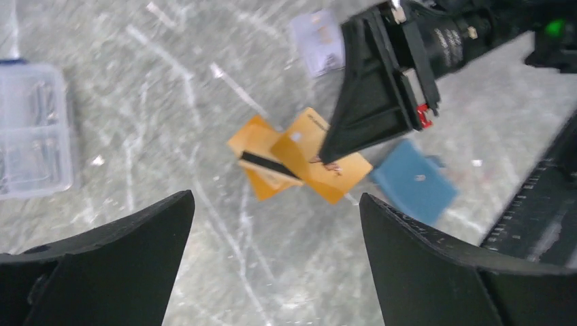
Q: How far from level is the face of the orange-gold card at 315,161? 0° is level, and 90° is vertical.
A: 25°
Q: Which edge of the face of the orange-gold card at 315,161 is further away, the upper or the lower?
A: Lower
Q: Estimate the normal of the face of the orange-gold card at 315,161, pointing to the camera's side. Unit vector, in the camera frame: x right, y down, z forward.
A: x=0.07, y=0.28, z=-0.96
